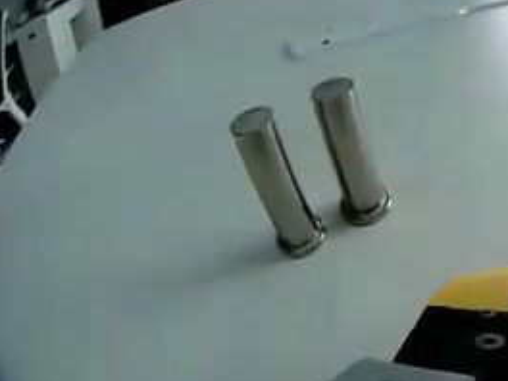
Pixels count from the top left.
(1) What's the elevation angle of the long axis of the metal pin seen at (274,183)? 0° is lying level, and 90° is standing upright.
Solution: 89 deg
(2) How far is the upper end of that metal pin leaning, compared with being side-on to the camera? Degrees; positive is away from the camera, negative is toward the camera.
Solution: -35
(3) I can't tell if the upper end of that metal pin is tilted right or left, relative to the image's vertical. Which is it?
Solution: left
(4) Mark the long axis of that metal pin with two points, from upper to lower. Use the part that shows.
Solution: (246,110) and (309,253)
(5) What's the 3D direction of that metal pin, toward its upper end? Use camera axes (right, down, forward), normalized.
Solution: x=-0.37, y=-0.75, z=-0.55
